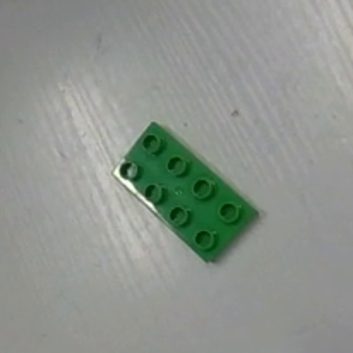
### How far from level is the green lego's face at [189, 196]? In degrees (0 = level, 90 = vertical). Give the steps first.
Normal (right, down, forward): [-0.24, -0.12, -0.96]
Up: [-0.29, -0.09, -0.95]
Result: 3 degrees

